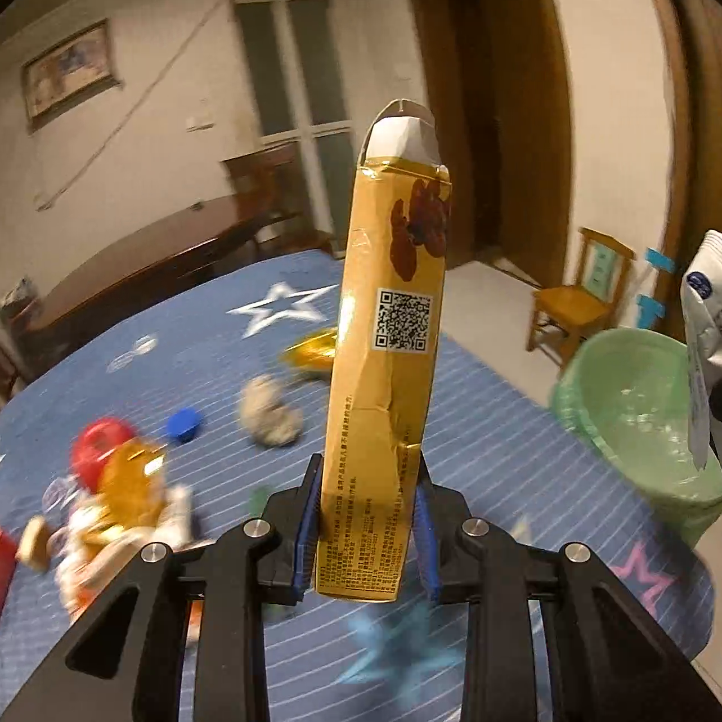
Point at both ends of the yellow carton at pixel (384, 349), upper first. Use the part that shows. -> (407, 100) and (355, 599)
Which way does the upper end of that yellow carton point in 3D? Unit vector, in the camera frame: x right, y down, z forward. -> [0.10, -0.99, -0.13]
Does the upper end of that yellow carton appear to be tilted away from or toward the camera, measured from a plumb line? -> away
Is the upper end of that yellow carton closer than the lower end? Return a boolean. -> true
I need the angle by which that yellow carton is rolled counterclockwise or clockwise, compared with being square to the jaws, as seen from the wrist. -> 5 deg clockwise
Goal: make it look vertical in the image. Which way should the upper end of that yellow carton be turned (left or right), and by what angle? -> turn it 6 deg left
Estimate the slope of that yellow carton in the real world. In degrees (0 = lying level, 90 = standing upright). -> 54 deg
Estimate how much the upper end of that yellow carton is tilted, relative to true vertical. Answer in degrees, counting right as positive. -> 17
